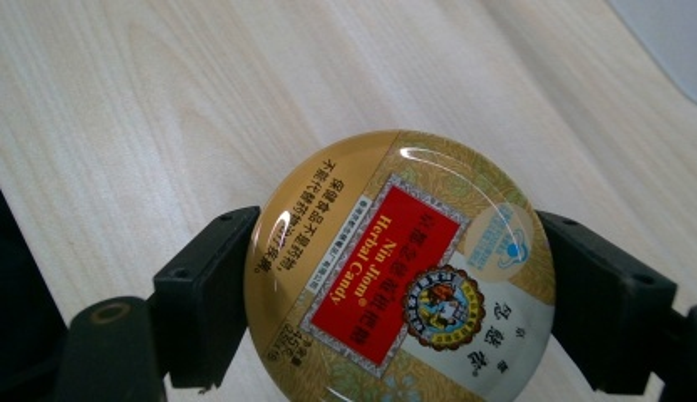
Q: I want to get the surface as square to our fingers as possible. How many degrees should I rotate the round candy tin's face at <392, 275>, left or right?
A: turn it right by 1°
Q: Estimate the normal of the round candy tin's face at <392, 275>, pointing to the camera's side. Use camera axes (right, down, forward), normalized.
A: x=-0.03, y=-0.13, z=-0.99
